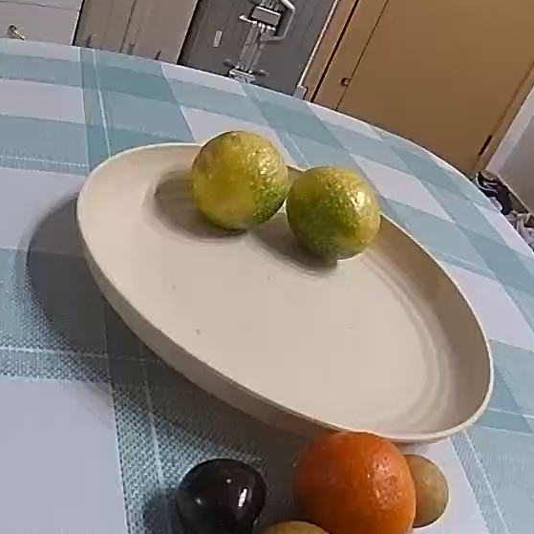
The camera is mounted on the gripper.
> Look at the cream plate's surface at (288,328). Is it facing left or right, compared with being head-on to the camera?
right
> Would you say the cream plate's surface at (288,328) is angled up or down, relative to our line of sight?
up
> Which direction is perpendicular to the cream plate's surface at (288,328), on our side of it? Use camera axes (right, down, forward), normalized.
[0.39, -0.77, -0.51]
